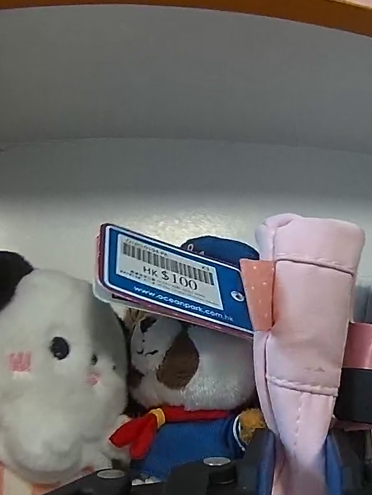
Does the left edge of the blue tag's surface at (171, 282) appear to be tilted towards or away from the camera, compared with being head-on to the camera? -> Towards
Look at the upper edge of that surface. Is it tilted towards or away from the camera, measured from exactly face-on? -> Away
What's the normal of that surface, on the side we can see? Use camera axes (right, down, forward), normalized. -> (0.43, -0.67, -0.61)
